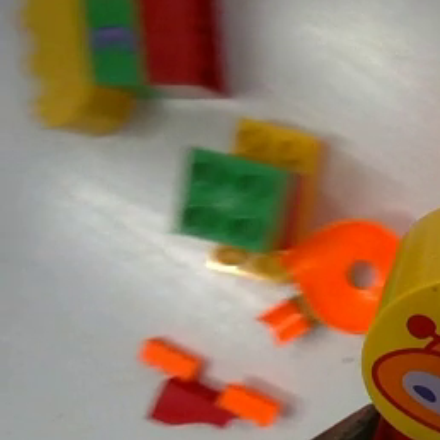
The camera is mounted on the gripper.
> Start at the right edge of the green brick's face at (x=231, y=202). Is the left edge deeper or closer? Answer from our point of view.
Deeper.
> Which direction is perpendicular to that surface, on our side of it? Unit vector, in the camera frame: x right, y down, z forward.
(-0.35, -0.04, -0.94)
